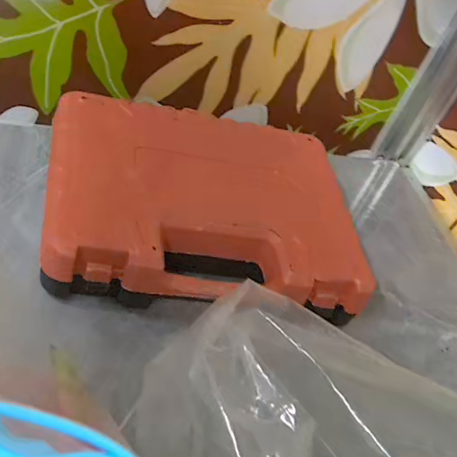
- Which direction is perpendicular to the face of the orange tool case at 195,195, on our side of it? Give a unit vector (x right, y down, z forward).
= (0.33, -0.67, -0.67)
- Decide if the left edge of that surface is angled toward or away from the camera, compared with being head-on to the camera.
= toward the camera
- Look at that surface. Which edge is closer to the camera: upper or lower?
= the lower edge
